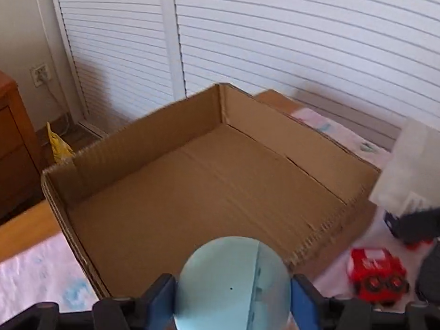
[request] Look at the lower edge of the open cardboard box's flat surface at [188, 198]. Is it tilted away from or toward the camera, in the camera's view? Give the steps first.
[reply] Normal (right, down, forward): (-0.10, -0.77, -0.63)
Result: toward
